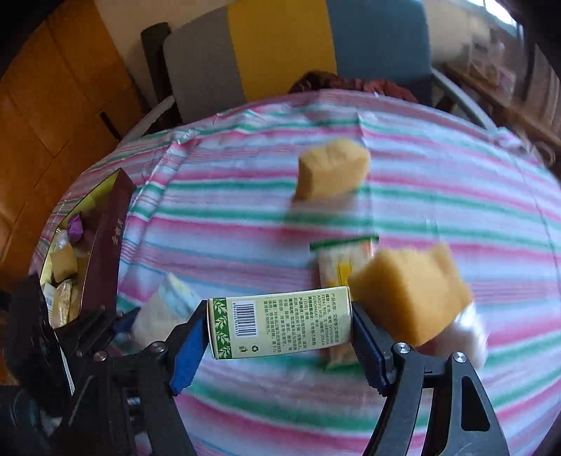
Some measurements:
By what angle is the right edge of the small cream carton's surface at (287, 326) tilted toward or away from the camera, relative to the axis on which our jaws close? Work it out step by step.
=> Normal (right, down, forward): [0.08, -0.48, -0.87]
Line between the fingertips: [1.00, 0.00, 0.01]
Result: 4 degrees away from the camera
